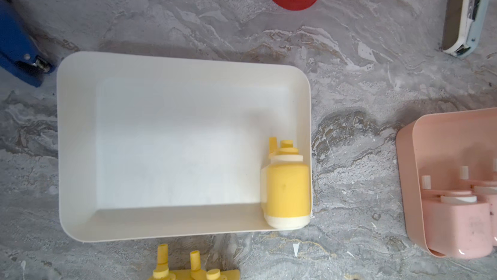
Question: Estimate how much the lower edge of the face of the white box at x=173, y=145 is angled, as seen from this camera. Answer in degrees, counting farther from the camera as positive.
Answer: -7

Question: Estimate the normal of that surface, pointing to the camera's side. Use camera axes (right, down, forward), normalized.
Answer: (0.00, -0.15, -0.99)

